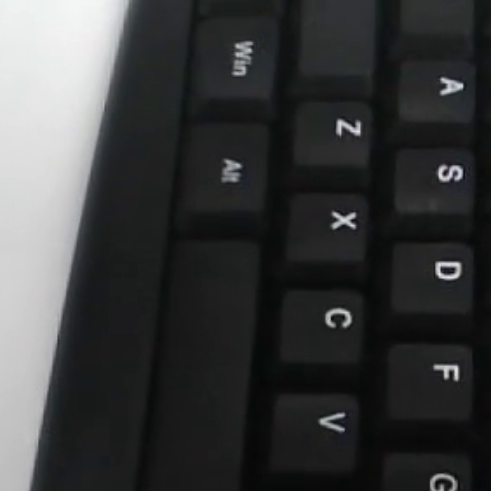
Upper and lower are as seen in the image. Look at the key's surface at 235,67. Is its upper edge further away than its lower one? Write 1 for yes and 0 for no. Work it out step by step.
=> Normal (right, down, forward): (-0.26, -0.43, -0.86)
Result: 1
